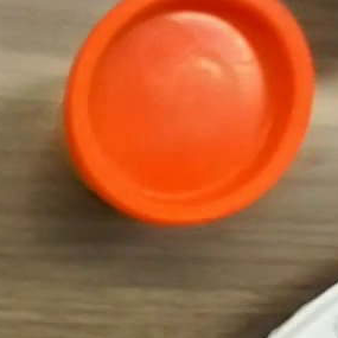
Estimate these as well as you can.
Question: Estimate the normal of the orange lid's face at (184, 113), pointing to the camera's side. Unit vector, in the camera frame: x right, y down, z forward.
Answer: (0.30, -0.06, -0.95)

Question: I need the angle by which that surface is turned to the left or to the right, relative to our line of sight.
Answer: 18° right

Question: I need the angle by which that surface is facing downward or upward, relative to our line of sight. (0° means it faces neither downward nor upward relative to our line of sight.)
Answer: 7° up

